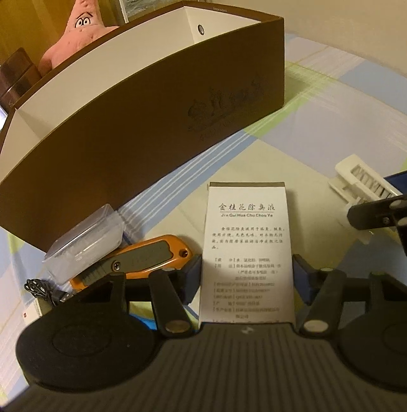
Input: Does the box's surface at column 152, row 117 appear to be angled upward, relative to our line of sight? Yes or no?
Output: No
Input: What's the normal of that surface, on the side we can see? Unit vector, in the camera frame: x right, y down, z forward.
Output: [0.50, 0.69, -0.52]
